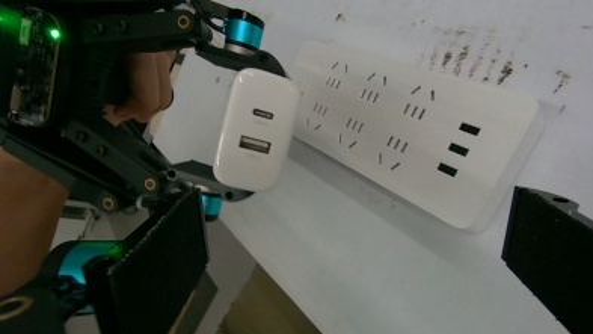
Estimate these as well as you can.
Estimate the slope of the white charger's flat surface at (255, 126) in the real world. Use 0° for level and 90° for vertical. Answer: 57°
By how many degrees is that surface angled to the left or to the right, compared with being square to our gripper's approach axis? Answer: to the right by 12°
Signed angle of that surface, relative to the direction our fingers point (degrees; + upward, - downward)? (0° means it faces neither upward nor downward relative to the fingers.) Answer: 7
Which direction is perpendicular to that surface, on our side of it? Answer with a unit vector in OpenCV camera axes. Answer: [0.15, 0.15, -0.98]
